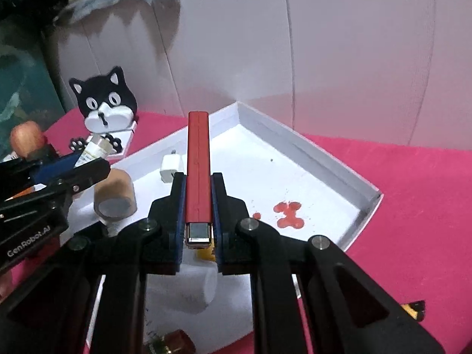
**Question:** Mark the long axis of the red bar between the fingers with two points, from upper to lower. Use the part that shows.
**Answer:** (198, 111) and (198, 257)

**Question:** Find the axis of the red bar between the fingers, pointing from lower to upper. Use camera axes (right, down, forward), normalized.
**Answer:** (-0.10, -0.85, 0.52)

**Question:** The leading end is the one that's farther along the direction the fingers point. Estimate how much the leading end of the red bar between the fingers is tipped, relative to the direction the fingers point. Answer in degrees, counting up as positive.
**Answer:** 28

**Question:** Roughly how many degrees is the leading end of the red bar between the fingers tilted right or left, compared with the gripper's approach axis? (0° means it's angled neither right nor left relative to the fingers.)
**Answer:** 0°

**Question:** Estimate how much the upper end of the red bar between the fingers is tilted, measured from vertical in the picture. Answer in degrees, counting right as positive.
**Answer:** 0

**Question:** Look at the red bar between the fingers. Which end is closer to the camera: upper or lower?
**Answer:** Lower

